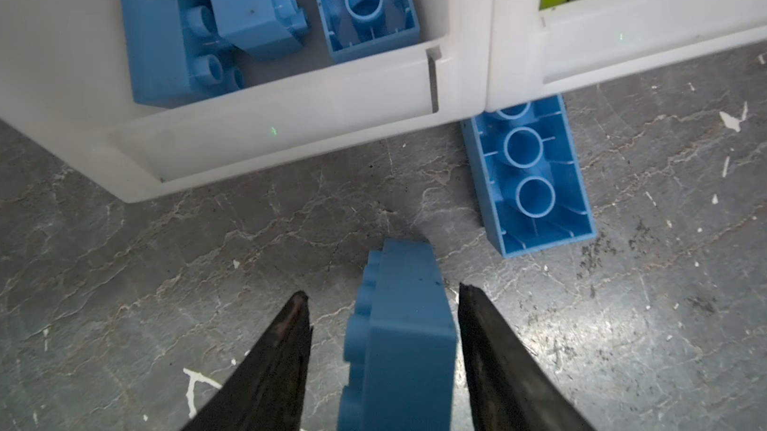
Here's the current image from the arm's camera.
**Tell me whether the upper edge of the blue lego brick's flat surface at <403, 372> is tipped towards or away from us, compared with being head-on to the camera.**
Towards

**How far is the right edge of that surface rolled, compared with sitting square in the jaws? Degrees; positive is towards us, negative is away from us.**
2

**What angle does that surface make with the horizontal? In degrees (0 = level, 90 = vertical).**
2 degrees

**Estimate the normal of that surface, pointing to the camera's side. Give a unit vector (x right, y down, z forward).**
[-0.04, 0.22, -0.97]

